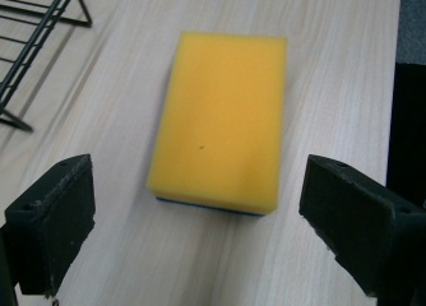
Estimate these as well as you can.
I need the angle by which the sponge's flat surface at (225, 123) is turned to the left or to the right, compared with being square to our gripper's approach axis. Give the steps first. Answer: Normal (right, down, forward): [0.04, -0.34, -0.94]
Fingers: [-0.13, -0.30, 0.94]
Result: 7° to the left.
